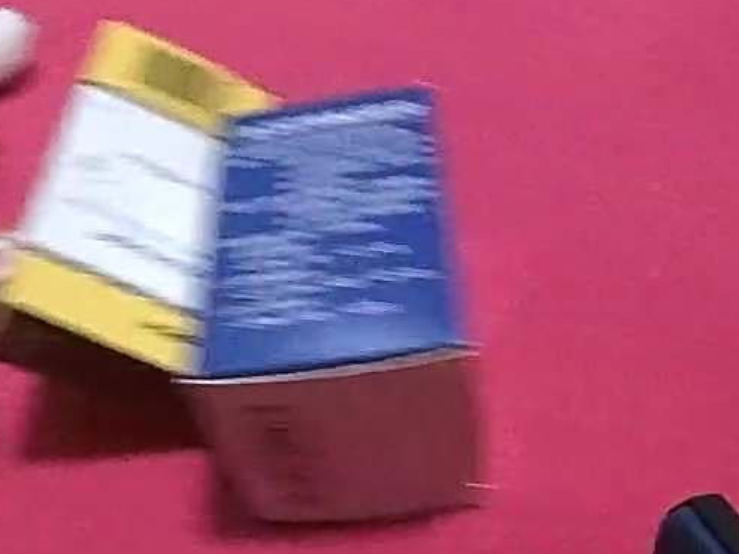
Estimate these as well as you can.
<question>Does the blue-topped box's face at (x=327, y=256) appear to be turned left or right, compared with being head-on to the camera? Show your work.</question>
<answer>Normal (right, down, forward): [-0.15, -0.68, -0.72]
Result: left</answer>
